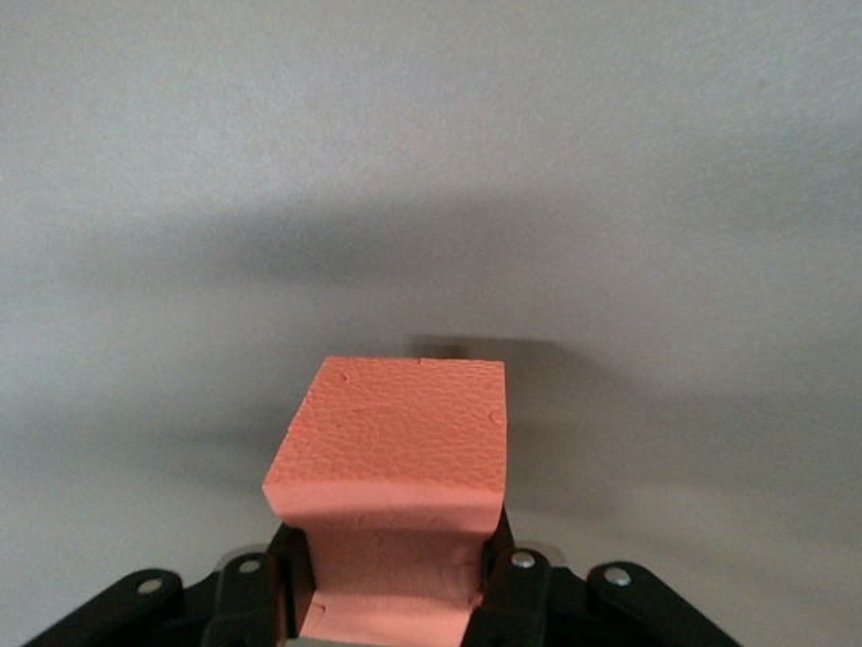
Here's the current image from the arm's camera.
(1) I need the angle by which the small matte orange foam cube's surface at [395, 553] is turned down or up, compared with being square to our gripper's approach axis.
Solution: 20 degrees down
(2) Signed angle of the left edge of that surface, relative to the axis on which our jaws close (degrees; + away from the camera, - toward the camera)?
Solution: 4
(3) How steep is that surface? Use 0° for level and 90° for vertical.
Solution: 15 degrees
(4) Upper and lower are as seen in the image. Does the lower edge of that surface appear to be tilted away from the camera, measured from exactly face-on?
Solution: yes
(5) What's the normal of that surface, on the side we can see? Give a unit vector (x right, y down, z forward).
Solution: x=-0.06, y=0.45, z=-0.89
